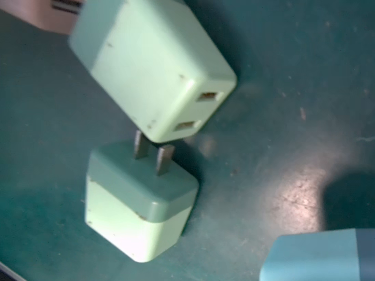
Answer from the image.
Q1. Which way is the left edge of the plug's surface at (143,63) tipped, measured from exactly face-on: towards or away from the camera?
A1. Away

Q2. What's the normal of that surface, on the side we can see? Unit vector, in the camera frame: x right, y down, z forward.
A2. [-0.65, 0.20, -0.74]

